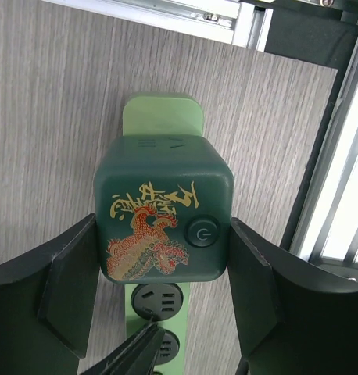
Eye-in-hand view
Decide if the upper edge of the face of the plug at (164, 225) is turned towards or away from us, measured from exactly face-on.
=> Towards us
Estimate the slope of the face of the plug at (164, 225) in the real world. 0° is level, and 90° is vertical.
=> 1 deg
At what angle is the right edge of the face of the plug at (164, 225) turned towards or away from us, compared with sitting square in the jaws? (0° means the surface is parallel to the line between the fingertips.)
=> 4 deg away from us
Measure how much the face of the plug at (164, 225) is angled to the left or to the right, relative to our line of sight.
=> 3 deg to the right
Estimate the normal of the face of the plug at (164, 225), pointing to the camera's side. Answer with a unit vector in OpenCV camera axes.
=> x=0.09, y=0.31, z=-0.95
